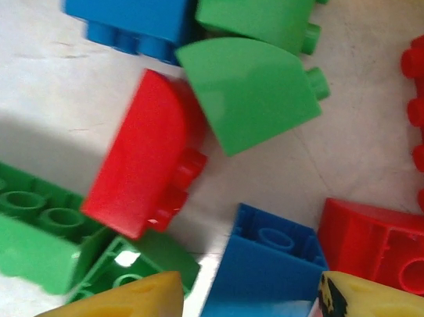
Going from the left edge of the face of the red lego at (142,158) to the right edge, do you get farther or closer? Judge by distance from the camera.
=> closer
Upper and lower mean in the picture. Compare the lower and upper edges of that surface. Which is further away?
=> the lower edge
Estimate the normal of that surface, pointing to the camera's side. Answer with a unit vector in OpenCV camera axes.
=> (-0.15, 0.17, -0.97)
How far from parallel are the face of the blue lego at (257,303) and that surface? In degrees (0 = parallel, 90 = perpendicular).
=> 1°
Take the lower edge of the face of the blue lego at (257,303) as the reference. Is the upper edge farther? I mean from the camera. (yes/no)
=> no
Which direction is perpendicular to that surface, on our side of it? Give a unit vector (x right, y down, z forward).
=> (-0.17, 0.16, -0.97)
